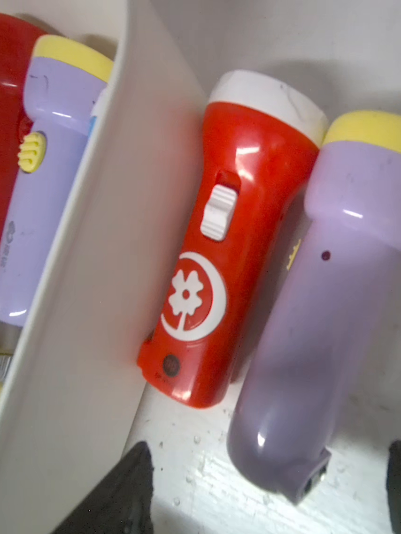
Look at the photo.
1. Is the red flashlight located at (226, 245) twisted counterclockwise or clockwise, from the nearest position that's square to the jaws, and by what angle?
20° clockwise
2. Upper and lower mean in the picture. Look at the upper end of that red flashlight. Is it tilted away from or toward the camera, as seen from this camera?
Toward the camera
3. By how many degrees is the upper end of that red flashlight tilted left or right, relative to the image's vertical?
17° right
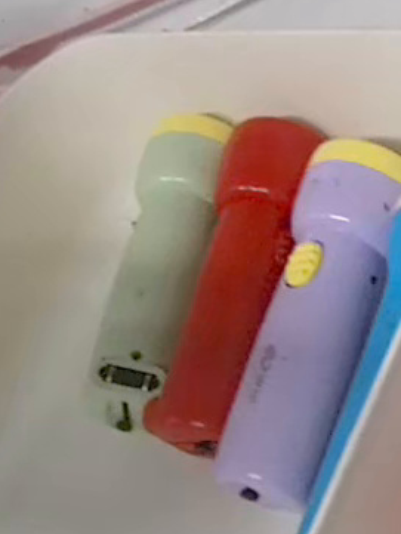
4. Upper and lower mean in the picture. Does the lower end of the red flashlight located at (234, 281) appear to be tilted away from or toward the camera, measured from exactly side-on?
Toward the camera
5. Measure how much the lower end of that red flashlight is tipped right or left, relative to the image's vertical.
16° left
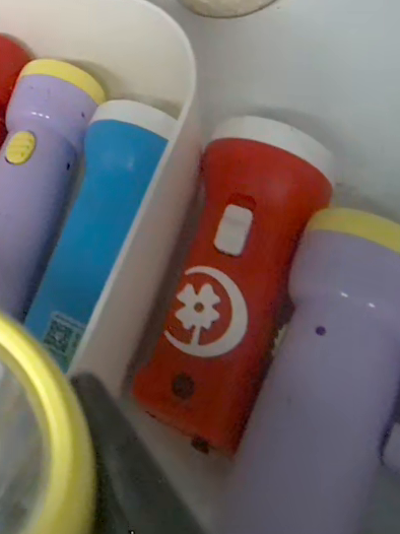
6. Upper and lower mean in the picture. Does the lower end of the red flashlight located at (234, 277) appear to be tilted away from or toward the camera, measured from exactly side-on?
Toward the camera
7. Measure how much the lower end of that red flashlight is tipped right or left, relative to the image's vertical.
17° left
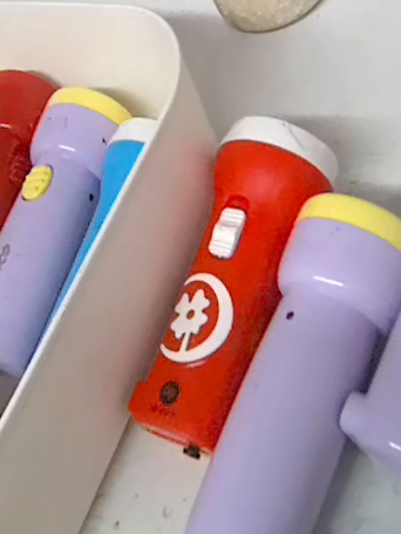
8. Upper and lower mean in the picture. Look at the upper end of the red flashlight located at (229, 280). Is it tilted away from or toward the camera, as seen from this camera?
Away from the camera
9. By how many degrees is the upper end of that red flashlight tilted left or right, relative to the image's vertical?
19° right
